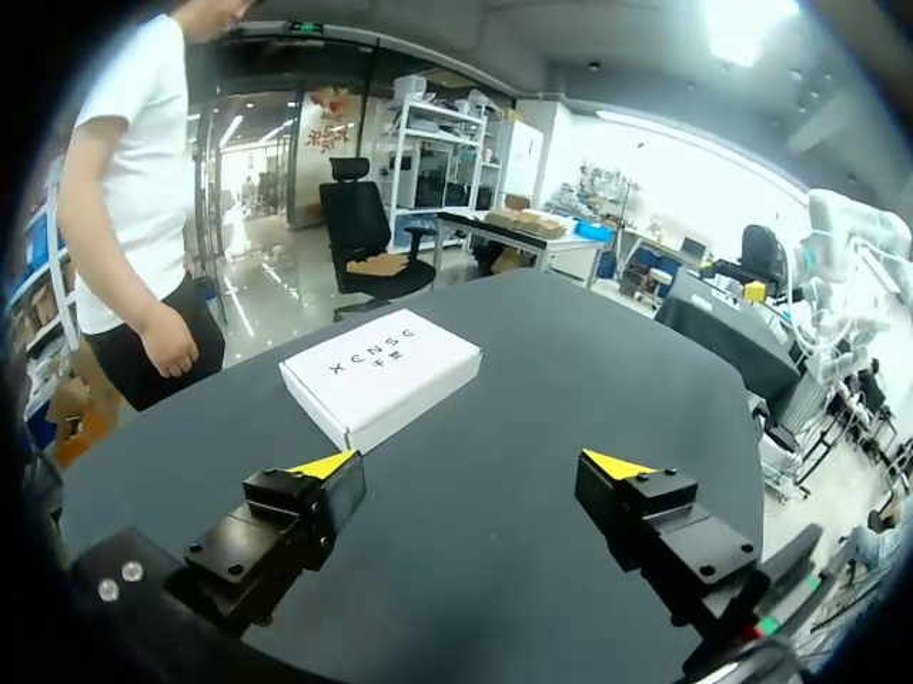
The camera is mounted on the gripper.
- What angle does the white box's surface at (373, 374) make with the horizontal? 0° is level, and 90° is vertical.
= 0 degrees
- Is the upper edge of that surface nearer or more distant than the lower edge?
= More distant
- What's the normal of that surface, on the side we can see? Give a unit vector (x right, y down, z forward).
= x=0.10, y=-0.85, z=-0.52
